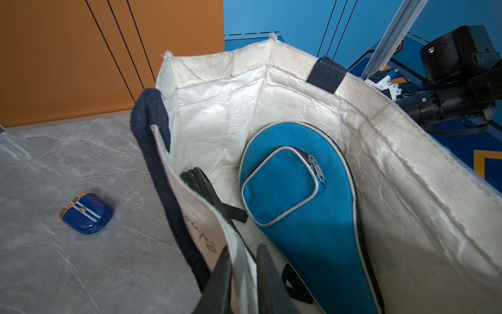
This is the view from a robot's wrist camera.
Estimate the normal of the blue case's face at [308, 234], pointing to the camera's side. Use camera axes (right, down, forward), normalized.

(-0.63, 0.16, -0.76)

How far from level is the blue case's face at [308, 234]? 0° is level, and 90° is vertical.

63°

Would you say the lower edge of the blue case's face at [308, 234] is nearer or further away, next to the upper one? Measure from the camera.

further away

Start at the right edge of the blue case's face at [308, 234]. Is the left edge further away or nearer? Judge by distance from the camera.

further away

